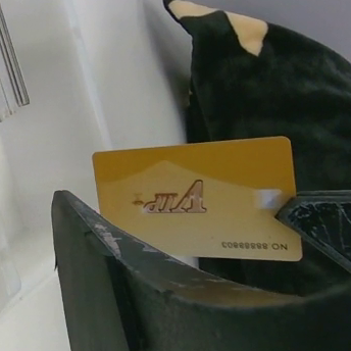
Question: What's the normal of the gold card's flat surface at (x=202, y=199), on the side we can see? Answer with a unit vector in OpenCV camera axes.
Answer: [-0.12, 0.15, -0.98]

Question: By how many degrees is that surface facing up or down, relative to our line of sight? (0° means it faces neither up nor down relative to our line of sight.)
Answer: Down by 12°.

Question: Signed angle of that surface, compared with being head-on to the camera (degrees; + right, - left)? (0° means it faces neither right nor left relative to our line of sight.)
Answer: -4

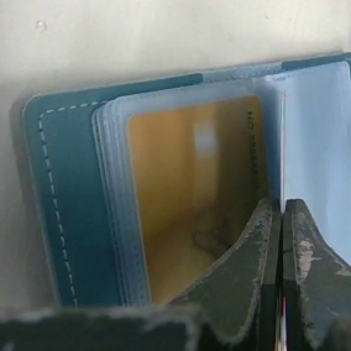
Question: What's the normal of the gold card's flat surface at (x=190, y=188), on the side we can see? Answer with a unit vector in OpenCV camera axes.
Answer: [0.63, 0.05, -0.78]

